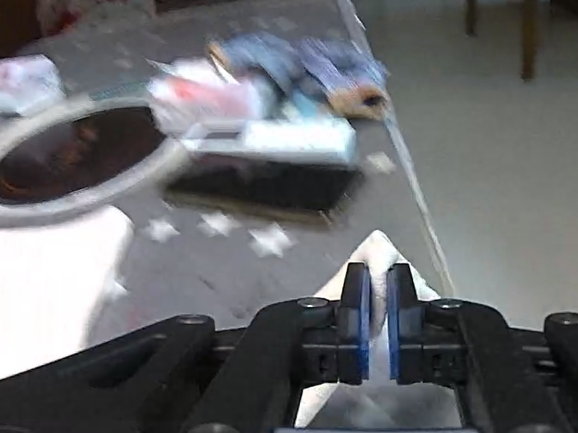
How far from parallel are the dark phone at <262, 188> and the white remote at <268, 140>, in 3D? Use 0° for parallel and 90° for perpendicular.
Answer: 3°
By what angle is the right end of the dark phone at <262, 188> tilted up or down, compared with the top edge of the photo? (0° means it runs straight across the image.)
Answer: down by 7°
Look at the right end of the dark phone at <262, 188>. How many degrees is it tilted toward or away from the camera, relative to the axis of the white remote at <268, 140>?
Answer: toward the camera by 2°
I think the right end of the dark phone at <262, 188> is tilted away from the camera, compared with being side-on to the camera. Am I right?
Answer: no
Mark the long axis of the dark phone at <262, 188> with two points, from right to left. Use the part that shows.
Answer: <360, 199> and <165, 176>
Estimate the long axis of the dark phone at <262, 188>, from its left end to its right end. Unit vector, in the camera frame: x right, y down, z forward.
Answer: (0.91, 0.11, -0.41)
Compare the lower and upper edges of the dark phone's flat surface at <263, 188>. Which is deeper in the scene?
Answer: the upper edge
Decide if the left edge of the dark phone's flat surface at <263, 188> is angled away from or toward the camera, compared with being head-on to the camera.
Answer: away from the camera
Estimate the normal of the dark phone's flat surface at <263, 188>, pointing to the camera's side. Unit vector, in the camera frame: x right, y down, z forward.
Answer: (-0.16, -0.80, -0.57)
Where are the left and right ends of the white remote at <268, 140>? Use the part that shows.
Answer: <180, 136> and <356, 144>
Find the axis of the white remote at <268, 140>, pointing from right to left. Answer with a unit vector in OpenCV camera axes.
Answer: (-0.92, -0.08, 0.38)
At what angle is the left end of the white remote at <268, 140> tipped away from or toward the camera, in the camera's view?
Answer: away from the camera by 26°
